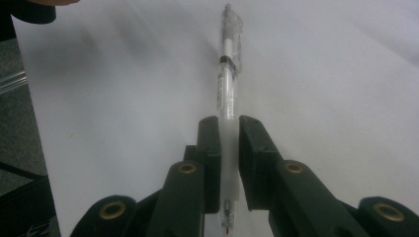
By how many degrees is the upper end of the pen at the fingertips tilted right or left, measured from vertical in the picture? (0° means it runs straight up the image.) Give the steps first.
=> Ends: upper (228, 4); lower (228, 235)
Result: 0 degrees
